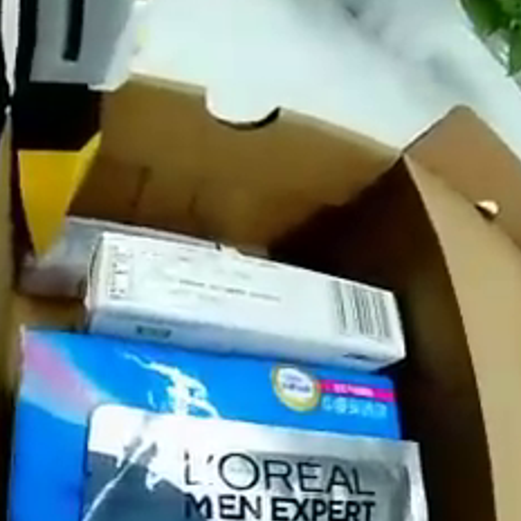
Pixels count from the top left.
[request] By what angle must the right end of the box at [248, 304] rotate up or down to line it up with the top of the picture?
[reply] Turn it up by 11°.
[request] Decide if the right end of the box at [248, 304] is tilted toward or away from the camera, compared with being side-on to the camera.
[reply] Away.
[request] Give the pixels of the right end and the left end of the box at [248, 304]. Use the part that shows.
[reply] [406, 340] and [88, 278]
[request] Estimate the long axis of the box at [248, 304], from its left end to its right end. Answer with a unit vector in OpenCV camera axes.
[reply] x=0.90, y=0.20, z=0.39
